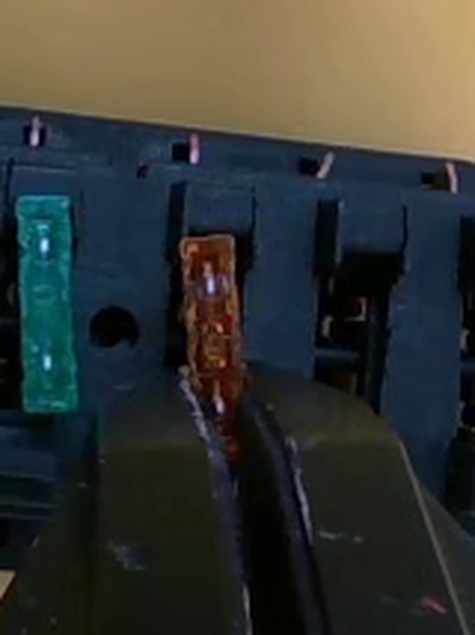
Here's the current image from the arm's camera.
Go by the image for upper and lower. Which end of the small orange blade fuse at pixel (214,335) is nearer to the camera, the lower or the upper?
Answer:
the lower end
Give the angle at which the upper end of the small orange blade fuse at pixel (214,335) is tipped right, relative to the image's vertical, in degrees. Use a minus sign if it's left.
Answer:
-5
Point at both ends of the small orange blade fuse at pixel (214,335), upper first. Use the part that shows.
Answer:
(206,237) and (222,435)
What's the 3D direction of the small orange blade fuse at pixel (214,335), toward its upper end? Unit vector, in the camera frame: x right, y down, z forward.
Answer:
[-0.08, -0.78, 0.63]
